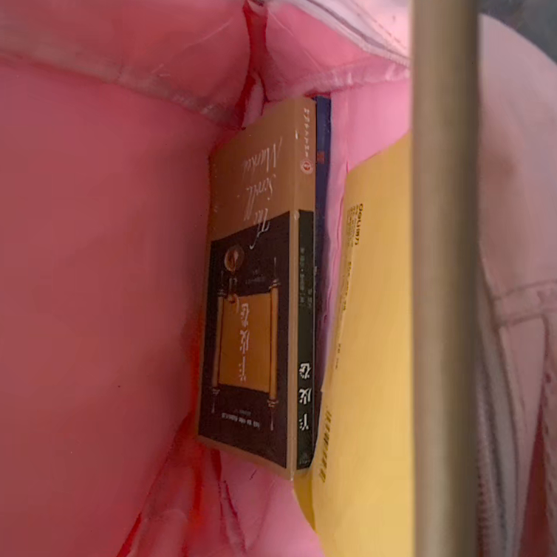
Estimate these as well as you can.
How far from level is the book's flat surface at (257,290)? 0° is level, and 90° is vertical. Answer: 5°.
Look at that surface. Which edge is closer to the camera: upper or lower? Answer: The lower edge.
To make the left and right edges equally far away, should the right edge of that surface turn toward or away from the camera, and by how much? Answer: Turn it away from the camera by 64°.
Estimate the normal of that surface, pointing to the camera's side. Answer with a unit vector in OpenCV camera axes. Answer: x=-0.88, y=-0.09, z=-0.46
